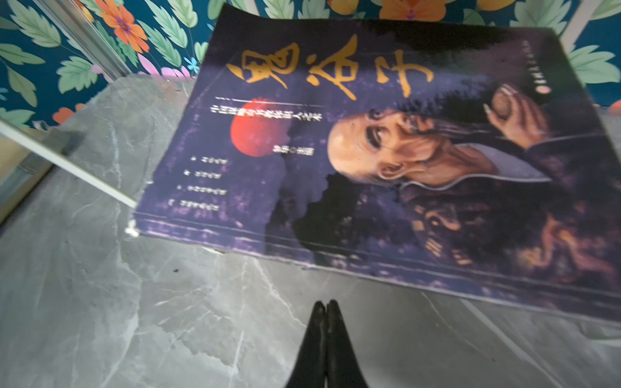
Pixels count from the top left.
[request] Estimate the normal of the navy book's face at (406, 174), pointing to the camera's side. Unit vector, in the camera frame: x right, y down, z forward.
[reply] [-0.19, -0.43, -0.88]
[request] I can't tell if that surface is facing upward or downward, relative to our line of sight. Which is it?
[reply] Up
